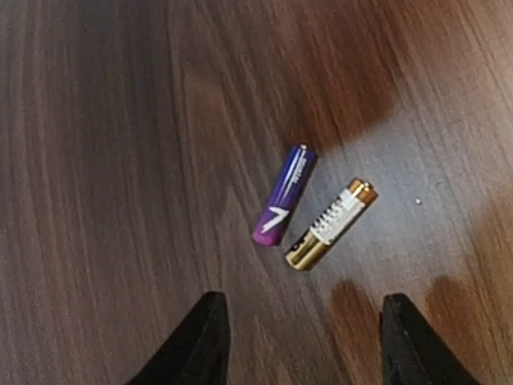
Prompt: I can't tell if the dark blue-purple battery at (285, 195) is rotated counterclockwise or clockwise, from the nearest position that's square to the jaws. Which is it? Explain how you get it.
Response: Ends: upper (306, 145); lower (263, 245)
Axis, lower to upper (right, down, forward): x=0.40, y=-0.92, z=-0.04
Fingers: x=0.10, y=-0.61, z=0.78
Result: CW

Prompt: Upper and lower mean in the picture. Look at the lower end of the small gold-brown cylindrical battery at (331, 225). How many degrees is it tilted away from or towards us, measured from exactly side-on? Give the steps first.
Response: Ends: lower (292, 266); upper (369, 183)
Axis, upper to lower (right, down, forward): x=-0.65, y=0.72, z=0.23
Result: 10 deg away

